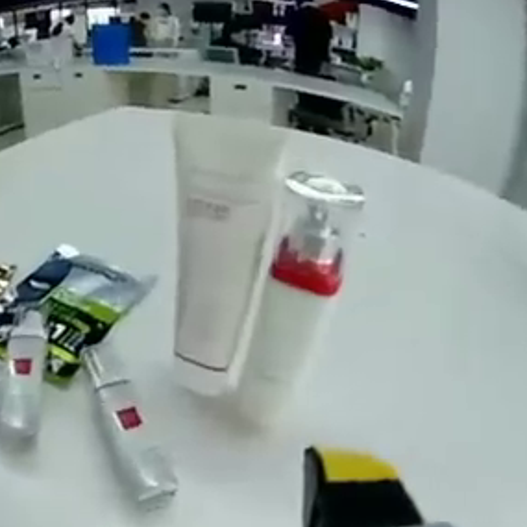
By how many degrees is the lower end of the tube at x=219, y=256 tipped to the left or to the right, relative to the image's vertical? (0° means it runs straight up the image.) 7° to the left
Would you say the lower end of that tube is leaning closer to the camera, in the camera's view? No
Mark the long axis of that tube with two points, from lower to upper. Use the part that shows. x=198, y=393 and x=230, y=118
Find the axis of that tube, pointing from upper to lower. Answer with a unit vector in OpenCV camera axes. (-0.17, 0.87, 0.47)
